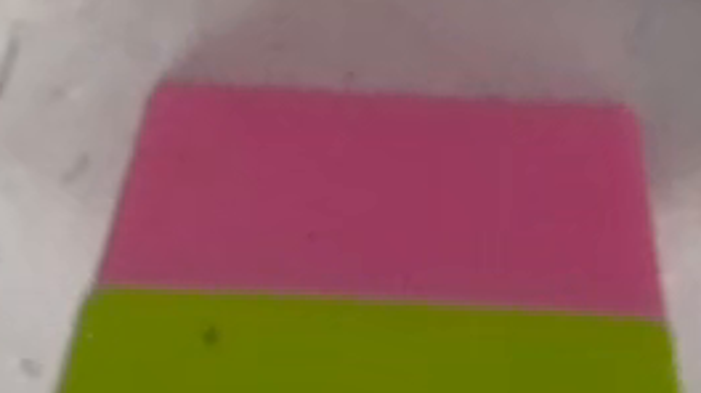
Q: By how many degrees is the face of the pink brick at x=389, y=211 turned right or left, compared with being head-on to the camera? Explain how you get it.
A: Normal (right, down, forward): [0.03, -0.86, -0.51]
Result: right by 4°
